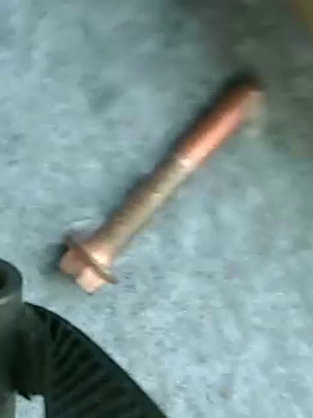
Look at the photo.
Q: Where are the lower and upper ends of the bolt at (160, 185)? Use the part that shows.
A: (71, 279) and (257, 83)
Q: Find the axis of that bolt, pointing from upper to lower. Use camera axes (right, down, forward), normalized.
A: (-0.67, 0.73, -0.09)
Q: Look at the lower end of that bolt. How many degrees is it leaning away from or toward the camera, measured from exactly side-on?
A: 8 degrees toward
